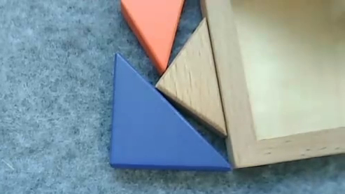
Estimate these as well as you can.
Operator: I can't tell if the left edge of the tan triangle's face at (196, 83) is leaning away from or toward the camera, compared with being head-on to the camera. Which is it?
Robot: Toward.
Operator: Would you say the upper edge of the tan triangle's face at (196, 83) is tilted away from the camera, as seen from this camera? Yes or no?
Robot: Yes.
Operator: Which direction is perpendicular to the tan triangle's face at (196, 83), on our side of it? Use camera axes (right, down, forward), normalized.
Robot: (0.12, -0.26, -0.96)
